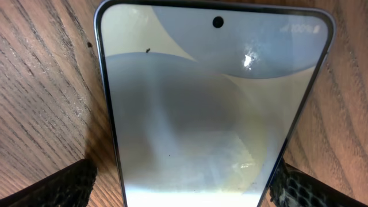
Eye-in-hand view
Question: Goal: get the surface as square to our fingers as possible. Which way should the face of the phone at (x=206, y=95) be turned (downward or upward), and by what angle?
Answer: Turn it 3 degrees up

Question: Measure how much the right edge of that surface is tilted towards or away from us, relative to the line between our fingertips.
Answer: 1 degree away

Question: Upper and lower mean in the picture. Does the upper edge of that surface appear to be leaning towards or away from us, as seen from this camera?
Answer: Towards

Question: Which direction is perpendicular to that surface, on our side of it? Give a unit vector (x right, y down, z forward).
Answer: (0.01, 0.49, -0.87)

